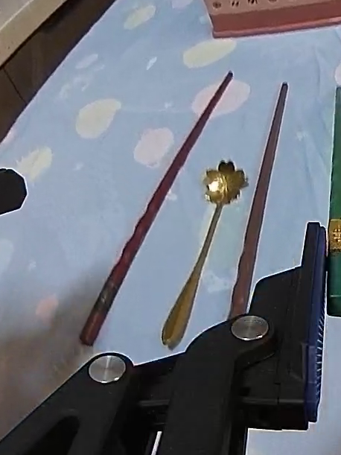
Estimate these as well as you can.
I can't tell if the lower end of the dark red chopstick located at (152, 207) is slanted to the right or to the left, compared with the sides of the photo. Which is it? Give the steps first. Ends: lower (84, 344); upper (231, 72)
Result: Left.
